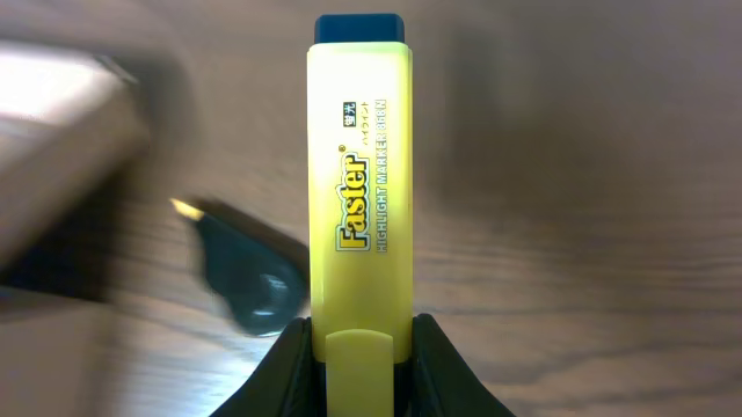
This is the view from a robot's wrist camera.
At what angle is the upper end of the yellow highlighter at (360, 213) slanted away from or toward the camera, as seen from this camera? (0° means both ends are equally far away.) toward the camera by 3°
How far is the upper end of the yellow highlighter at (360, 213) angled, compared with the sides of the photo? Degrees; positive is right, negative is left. 1
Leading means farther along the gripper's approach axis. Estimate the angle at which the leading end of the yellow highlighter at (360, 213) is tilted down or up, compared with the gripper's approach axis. up by 67°
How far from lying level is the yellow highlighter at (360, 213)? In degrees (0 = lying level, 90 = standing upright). 9°
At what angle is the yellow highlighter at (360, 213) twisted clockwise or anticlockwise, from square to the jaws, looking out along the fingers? 0°
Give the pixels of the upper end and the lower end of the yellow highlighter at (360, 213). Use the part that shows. (362, 14) and (358, 416)
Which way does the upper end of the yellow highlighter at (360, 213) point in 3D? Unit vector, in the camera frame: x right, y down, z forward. [0.01, -1.00, -0.03]
